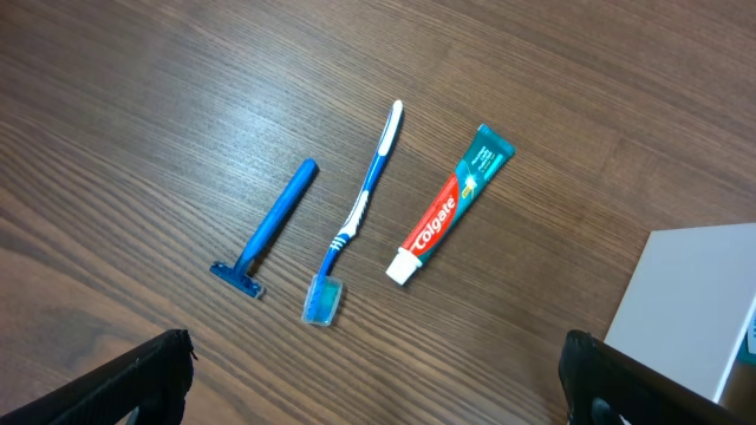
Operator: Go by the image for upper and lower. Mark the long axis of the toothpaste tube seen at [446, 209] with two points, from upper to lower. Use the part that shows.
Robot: [502, 136] and [394, 280]
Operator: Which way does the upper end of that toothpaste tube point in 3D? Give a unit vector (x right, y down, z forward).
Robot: x=0.61, y=-0.77, z=0.20
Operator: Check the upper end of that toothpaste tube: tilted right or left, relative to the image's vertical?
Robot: right
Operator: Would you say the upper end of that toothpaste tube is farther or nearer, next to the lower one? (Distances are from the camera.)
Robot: farther
